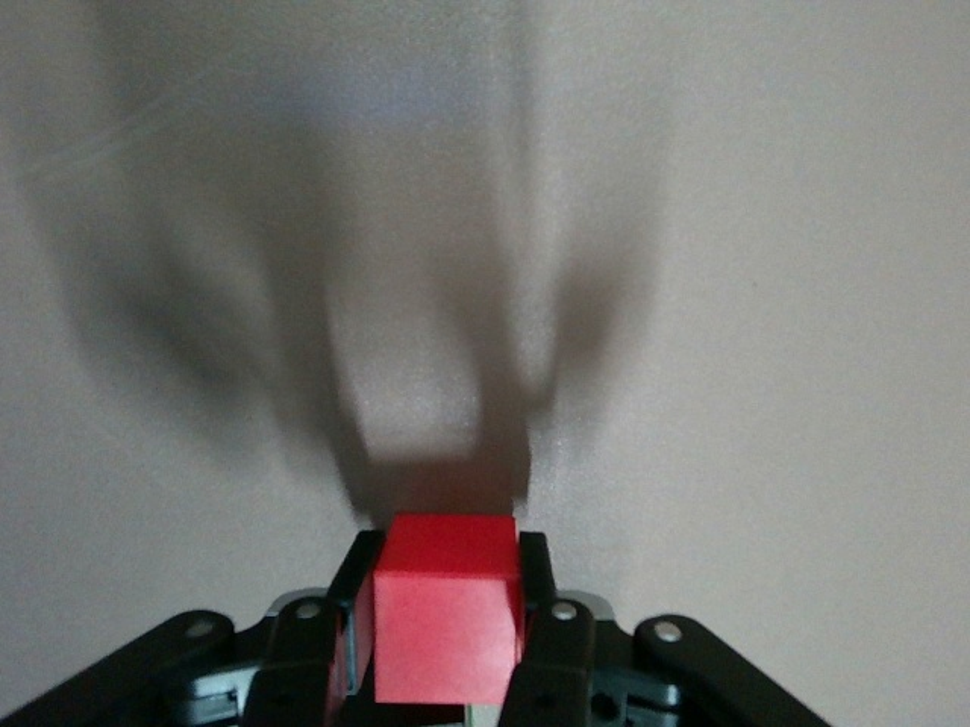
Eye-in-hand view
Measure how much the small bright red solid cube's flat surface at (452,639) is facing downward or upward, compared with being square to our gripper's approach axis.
downward by 3°
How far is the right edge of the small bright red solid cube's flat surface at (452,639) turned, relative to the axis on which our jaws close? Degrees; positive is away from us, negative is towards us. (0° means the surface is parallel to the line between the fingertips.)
1
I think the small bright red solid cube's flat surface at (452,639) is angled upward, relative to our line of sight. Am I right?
no
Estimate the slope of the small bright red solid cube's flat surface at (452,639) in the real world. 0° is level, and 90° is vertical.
19°
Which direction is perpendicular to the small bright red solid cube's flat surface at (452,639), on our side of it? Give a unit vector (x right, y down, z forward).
[0.01, 0.12, -0.99]
